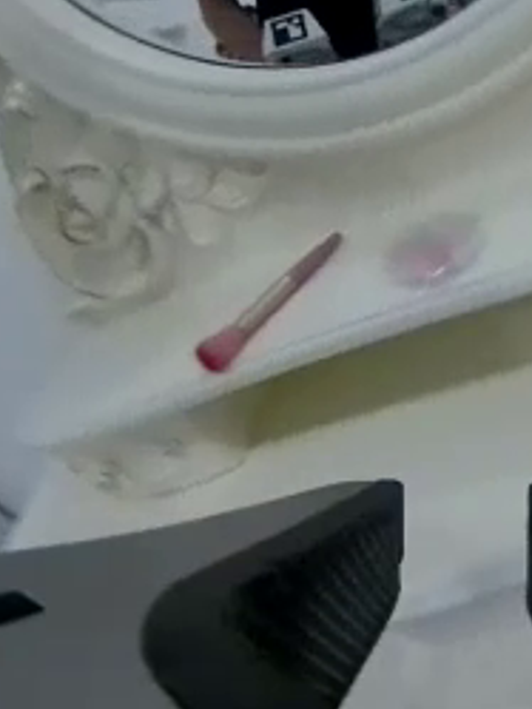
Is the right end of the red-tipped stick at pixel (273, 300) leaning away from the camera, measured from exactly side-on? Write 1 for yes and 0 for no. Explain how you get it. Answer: Ends: right (342, 237); left (204, 369)
Axis, left to right (right, down, forward): [0.64, -0.69, 0.34]
Result: 1
